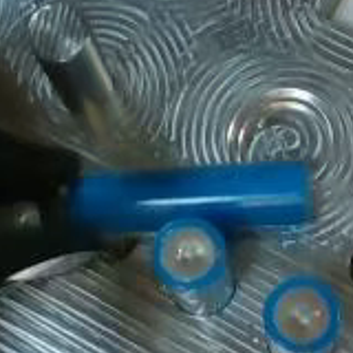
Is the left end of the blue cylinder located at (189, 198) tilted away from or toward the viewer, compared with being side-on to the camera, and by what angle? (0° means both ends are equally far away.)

away from the viewer by 3 degrees

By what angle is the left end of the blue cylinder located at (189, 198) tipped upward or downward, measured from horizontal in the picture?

downward by 3 degrees

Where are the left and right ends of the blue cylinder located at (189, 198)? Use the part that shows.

(69, 205) and (311, 191)

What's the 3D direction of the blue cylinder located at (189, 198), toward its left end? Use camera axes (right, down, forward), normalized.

(-1.00, 0.06, 0.06)

